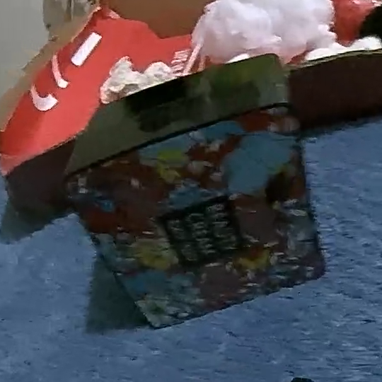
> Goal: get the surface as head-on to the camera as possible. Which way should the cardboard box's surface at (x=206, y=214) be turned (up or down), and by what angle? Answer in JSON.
{"turn": "up", "degrees": 37}
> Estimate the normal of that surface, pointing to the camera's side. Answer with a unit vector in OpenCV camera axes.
(-0.03, 0.57, -0.82)
